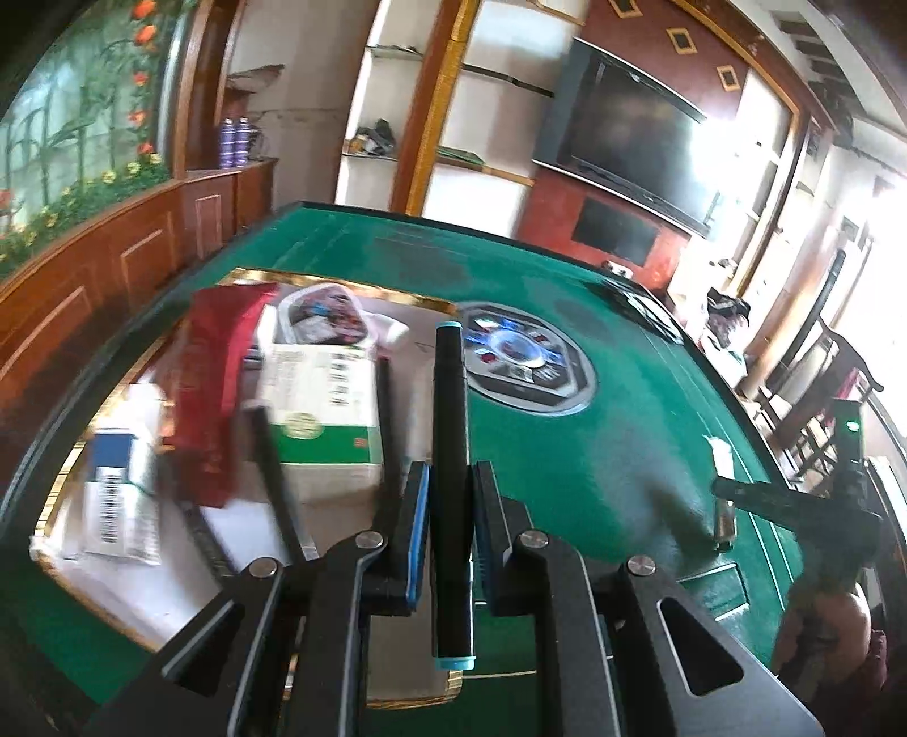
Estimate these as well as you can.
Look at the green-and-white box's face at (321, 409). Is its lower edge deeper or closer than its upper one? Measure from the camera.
Closer.
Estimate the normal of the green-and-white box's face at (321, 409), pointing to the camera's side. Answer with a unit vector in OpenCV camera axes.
(0.23, -0.76, -0.60)
